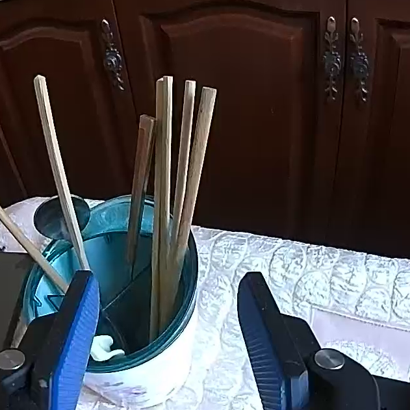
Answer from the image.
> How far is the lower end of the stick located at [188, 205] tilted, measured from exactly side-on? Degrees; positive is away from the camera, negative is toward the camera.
28
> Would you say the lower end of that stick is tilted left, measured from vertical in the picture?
Yes.
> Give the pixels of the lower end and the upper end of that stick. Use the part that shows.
[164, 321] and [210, 88]
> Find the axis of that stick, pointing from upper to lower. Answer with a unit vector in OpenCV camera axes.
x=-0.19, y=0.89, z=0.42
